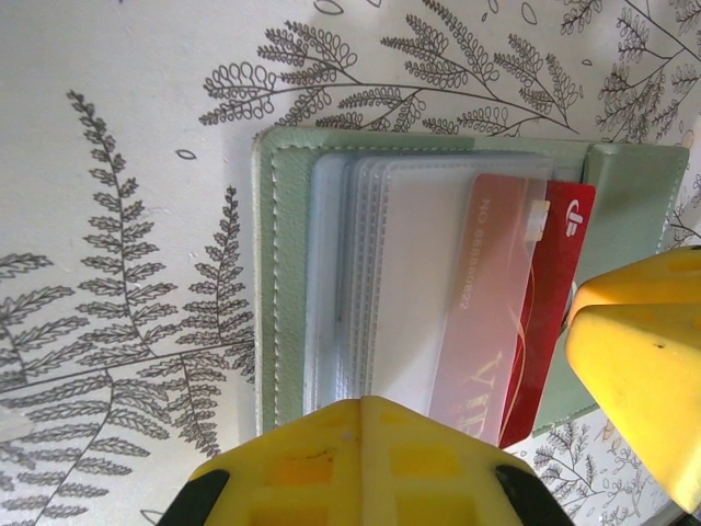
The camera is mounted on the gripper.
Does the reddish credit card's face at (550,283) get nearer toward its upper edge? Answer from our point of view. yes
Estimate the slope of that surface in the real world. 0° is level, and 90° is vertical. 2 degrees
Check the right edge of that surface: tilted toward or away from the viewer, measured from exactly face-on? away from the viewer
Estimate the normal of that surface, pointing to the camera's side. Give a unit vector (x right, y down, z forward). x=0.47, y=0.26, z=-0.84
